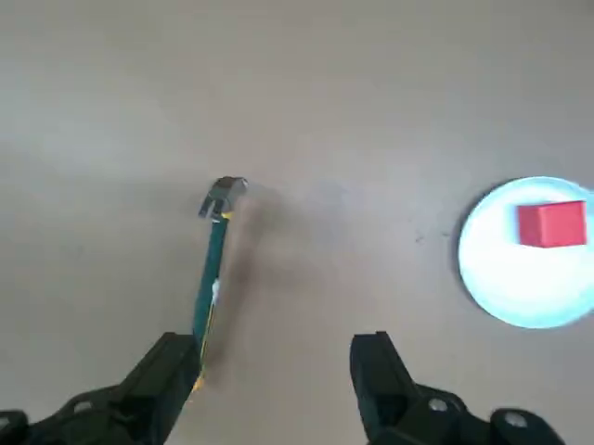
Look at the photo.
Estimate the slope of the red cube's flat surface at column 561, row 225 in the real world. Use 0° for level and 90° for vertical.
1 deg.
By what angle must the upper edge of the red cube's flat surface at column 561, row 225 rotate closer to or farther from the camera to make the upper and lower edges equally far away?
Turn it 5 deg farther from the camera.
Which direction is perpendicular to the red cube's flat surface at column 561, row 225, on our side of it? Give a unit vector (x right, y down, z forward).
x=-0.09, y=0.06, z=-0.99
